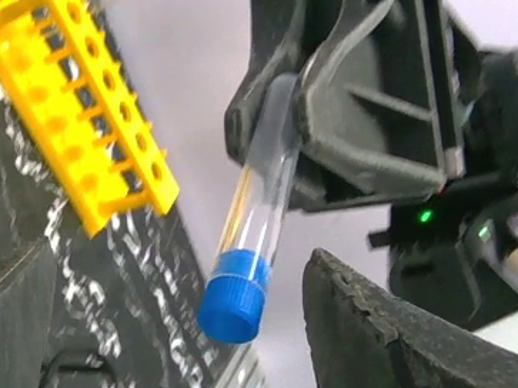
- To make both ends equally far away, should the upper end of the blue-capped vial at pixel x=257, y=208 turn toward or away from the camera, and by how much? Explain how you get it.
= Ends: upper x=289, y=73; lower x=224, y=342
Axis, lower to upper (right, down, forward): (0.16, -0.65, 0.74)
Result: Turn it 50° toward the camera.
